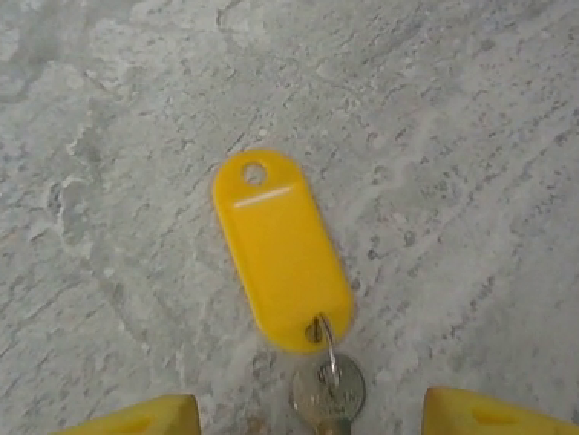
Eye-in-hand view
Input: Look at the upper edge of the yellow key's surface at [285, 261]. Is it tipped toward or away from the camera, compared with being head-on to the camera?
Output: Away.
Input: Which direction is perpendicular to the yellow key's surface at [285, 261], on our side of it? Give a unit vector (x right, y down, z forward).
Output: x=0.12, y=-0.31, z=-0.94
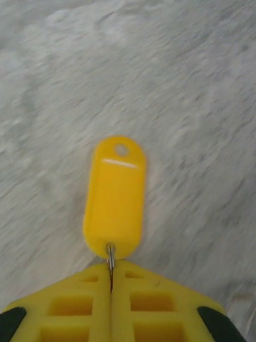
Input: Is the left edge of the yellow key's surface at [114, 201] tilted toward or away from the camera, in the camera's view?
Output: Toward.
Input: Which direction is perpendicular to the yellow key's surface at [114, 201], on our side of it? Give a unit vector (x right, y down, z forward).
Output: x=0.24, y=-0.19, z=-0.95
